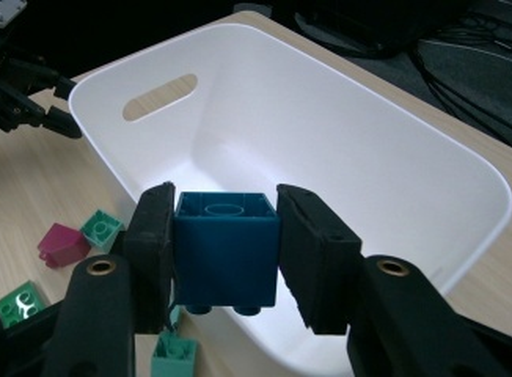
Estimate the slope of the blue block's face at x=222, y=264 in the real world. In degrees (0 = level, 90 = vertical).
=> 51 degrees.
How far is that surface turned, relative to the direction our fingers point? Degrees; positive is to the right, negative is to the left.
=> -1
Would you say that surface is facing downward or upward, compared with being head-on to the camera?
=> Downward.
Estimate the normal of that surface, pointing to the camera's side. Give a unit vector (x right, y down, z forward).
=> x=0.15, y=0.22, z=-0.96
